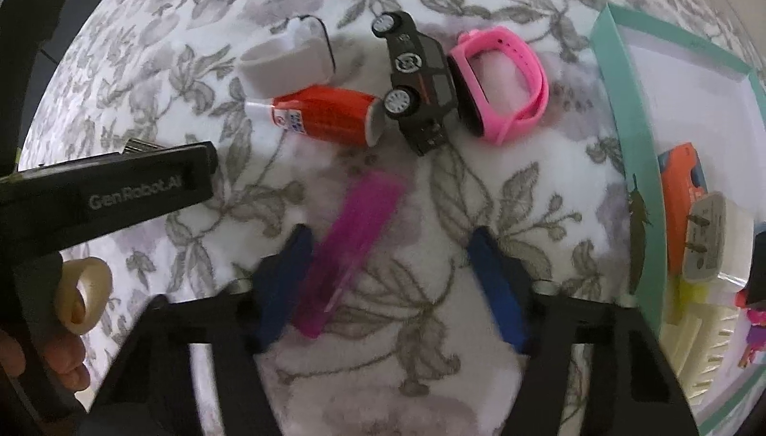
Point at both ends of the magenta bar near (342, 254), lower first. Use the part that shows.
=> (298, 333) and (386, 173)
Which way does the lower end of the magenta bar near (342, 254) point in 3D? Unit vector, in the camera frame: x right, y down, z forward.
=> [-0.47, 0.88, -0.08]
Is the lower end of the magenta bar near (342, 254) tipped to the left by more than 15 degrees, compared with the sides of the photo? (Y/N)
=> Y
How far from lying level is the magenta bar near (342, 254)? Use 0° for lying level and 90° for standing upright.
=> 1 degree.
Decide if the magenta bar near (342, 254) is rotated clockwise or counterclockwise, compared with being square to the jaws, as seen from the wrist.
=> CW.
